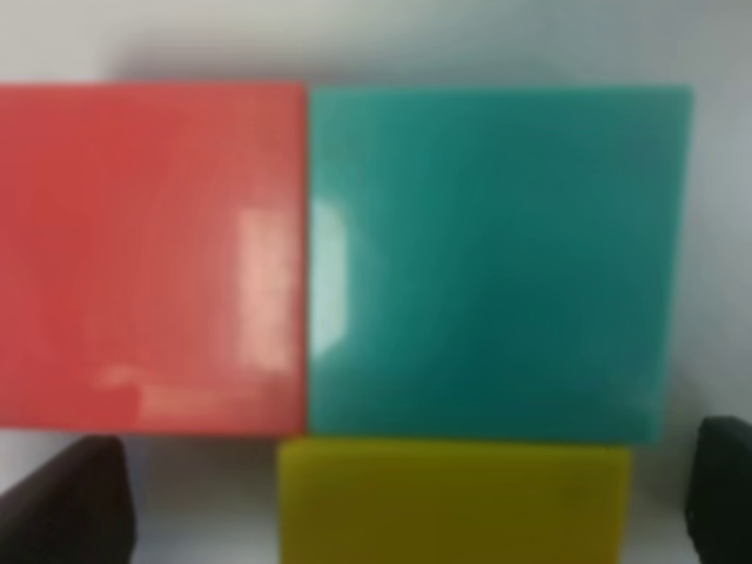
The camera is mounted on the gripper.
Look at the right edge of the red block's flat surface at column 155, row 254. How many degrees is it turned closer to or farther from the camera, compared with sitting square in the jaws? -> 6° closer
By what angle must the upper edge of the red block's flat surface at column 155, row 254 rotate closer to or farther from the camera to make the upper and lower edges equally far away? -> turn it 8° farther from the camera
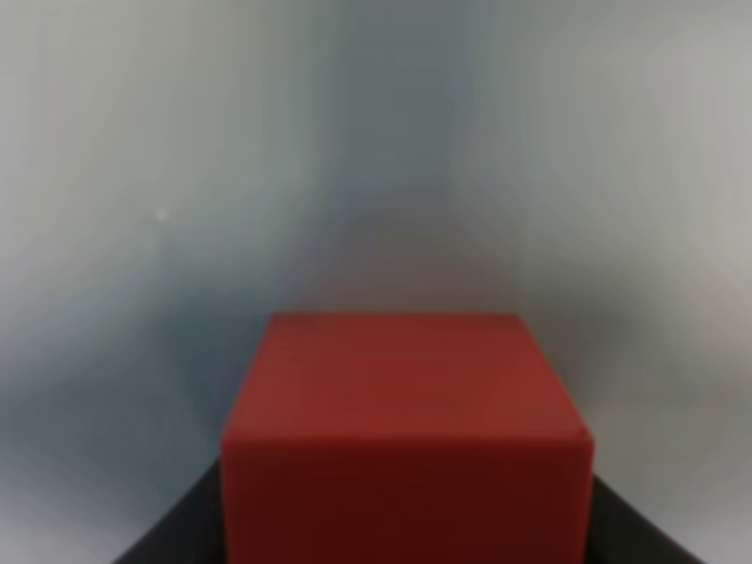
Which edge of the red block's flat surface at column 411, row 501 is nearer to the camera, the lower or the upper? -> upper
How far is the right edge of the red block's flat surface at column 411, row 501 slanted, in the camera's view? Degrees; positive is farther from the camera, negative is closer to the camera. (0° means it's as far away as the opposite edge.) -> 6
